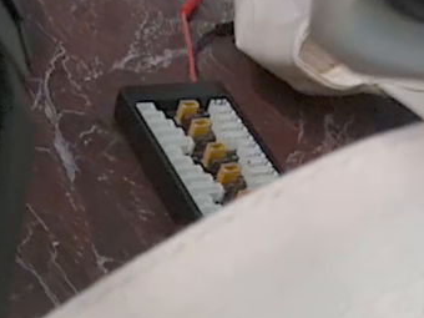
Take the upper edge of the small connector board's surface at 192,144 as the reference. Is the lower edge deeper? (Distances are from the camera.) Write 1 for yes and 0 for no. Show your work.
Normal (right, down, forward): [0.29, -0.76, -0.58]
Result: 0
